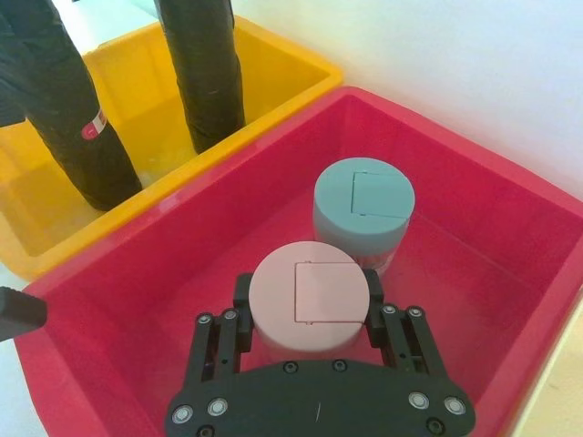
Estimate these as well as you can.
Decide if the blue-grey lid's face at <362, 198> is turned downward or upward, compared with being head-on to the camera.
up
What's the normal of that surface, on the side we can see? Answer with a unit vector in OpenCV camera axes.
[-0.07, -0.56, -0.82]
